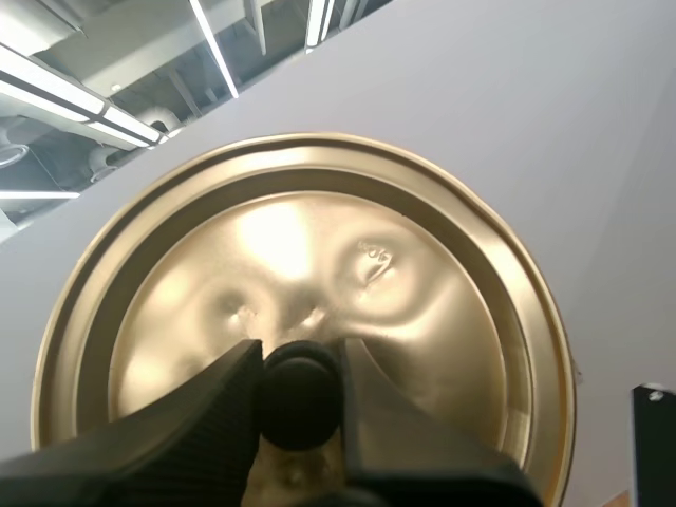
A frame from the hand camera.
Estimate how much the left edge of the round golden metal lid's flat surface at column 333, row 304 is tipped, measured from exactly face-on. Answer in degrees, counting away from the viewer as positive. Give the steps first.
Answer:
Normal (right, down, forward): (-0.06, -0.13, -0.99)
Result: 4
